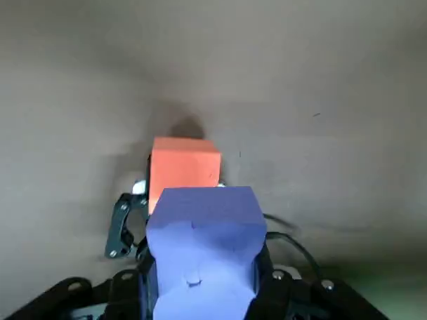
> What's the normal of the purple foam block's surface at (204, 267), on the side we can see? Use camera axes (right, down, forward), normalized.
(0.04, 0.15, -0.99)
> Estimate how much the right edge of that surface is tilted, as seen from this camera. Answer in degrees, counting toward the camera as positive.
-1
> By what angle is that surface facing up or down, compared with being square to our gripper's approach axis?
1 degree down
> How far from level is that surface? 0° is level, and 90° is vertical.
8 degrees
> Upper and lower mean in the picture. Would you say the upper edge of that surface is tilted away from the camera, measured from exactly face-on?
No
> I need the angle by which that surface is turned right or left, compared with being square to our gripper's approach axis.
5 degrees right
